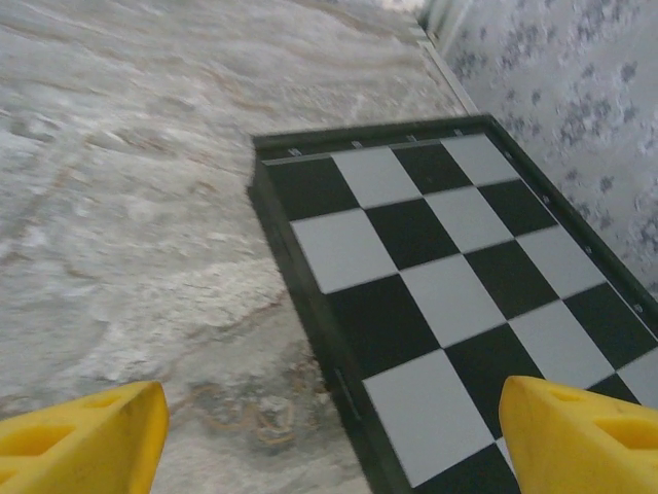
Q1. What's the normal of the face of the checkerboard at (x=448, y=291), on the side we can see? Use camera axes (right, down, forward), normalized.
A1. (0.23, -0.57, -0.79)

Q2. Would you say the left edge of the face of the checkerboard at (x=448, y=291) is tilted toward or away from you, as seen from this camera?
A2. Toward.

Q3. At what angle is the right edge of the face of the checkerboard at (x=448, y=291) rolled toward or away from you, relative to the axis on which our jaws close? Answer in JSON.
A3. {"direction": "away", "degrees": 14}

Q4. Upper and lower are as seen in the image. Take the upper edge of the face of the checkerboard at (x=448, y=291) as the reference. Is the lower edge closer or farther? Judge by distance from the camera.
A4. Closer.

